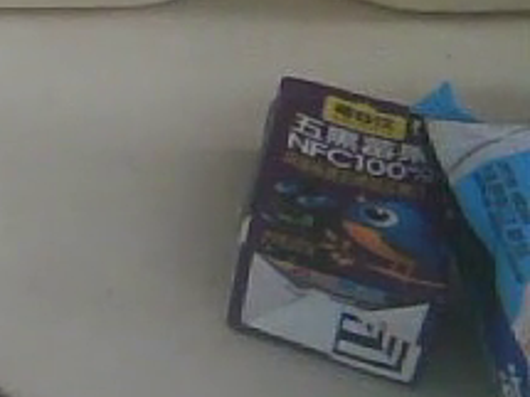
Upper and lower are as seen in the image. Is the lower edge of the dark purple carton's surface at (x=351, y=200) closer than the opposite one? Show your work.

Normal (right, down, forward): x=0.28, y=-0.75, z=-0.60
Result: yes

